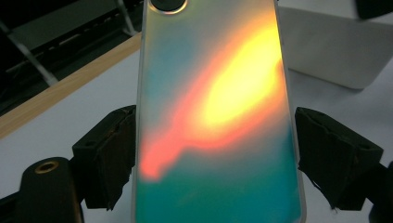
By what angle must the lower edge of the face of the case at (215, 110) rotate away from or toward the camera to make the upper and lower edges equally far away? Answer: turn it away from the camera by 12°
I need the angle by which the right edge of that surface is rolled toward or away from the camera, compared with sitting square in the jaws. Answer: away by 2°
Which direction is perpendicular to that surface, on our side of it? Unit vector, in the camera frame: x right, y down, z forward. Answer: x=0.03, y=-0.19, z=-0.98
